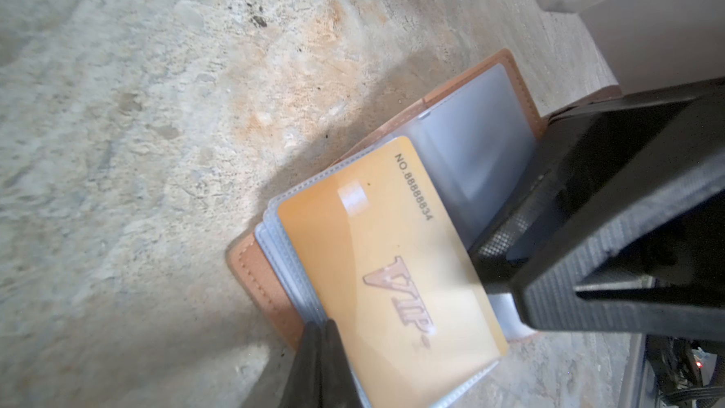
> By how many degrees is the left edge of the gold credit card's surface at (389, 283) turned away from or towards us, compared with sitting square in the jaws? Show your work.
Normal (right, down, forward): x=0.24, y=-0.03, z=-0.97
Line between the fingertips: x=0.99, y=-0.01, z=0.17
Result: 4° towards.
